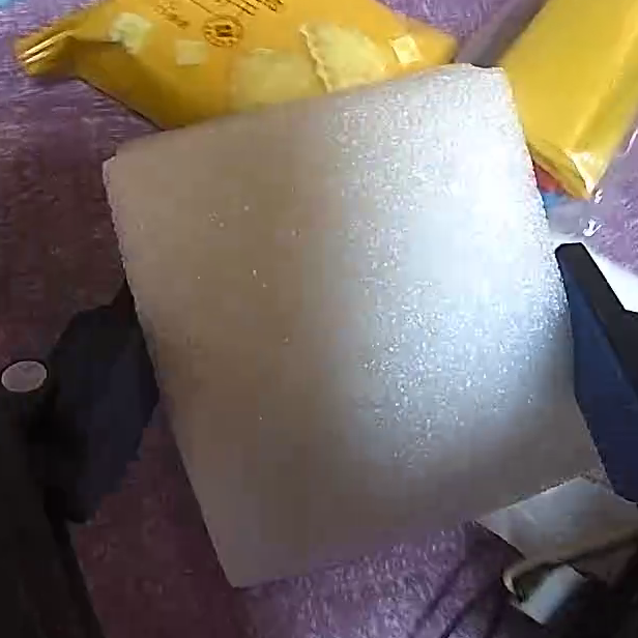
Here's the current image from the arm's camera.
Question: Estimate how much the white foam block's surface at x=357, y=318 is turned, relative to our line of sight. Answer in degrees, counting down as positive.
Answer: 7

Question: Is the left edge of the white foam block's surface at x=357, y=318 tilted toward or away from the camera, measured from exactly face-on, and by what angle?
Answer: Toward by 7 degrees

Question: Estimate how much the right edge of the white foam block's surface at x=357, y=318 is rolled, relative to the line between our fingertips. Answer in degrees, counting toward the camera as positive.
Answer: -7

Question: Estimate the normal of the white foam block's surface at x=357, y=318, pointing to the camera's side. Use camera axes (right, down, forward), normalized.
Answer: x=0.06, y=0.12, z=-0.99

